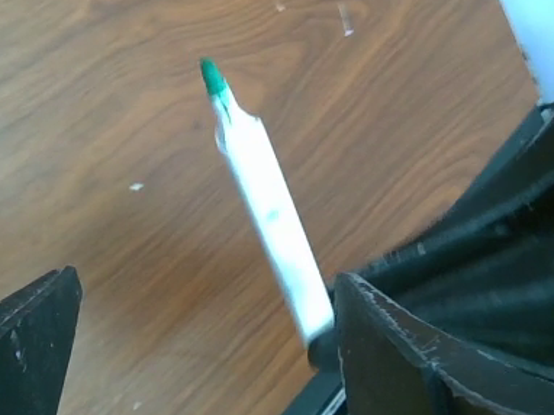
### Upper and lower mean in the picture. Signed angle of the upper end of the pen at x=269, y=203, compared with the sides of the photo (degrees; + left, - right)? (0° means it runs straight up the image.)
22

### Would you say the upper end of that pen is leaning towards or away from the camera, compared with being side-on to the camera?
towards

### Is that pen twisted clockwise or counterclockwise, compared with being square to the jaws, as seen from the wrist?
counterclockwise

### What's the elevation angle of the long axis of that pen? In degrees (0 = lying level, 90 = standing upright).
19°

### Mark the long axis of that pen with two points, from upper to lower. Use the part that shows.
x=209, y=56 and x=330, y=353

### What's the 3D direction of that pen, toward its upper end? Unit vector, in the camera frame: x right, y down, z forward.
(-0.30, -0.76, -0.57)

